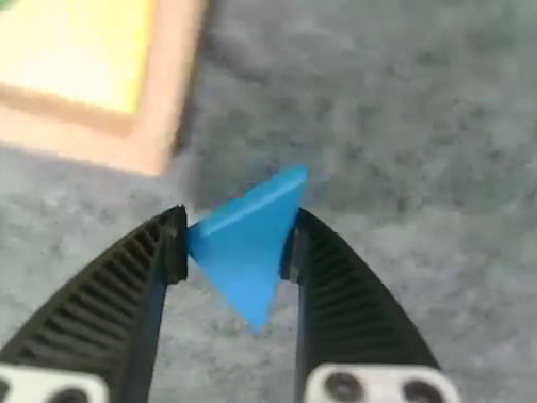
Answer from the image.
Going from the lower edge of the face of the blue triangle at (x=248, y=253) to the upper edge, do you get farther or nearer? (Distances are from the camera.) Nearer.
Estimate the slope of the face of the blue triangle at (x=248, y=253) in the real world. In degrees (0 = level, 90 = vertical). 5 deg.
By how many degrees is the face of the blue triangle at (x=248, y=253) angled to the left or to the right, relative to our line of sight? 6 deg to the right.
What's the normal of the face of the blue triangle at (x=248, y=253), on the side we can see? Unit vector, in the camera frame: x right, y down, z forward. (0.12, 0.54, -0.83)
